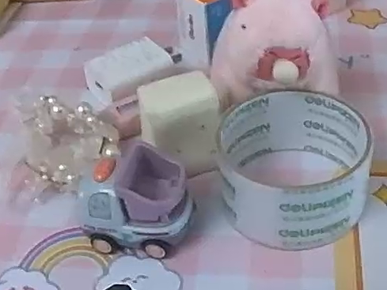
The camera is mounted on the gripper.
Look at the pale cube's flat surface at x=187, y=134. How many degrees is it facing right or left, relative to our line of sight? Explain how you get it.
Normal (right, down, forward): [0.28, 0.57, -0.78]
Result: Right by 19 degrees.
